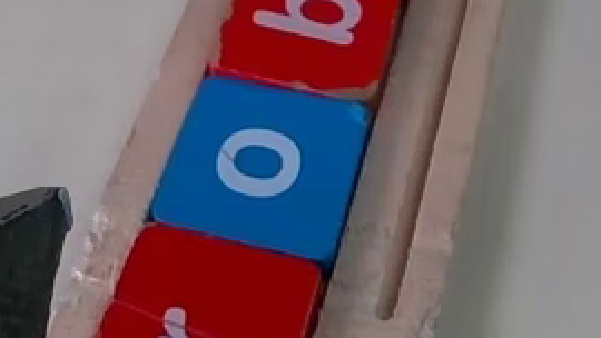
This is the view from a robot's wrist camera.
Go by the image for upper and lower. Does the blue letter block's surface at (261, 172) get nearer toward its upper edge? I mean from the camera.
No
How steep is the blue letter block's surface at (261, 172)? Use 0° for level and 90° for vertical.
3°
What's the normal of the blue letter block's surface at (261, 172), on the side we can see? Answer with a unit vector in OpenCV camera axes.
[0.04, -0.50, -0.87]
